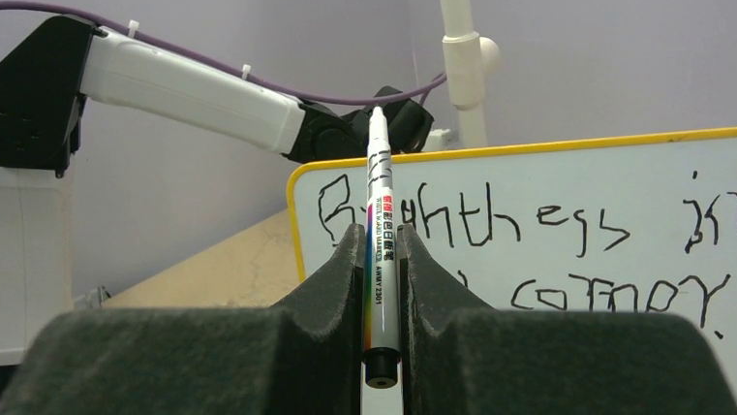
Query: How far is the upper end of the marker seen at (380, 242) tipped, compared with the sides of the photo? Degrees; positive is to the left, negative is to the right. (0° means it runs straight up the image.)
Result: 0
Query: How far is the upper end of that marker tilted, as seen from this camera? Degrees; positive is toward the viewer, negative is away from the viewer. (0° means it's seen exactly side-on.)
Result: -53
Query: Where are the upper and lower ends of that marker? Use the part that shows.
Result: (379, 107) and (381, 388)
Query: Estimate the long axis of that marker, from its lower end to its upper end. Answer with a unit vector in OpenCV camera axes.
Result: [0.02, -0.63, 0.78]
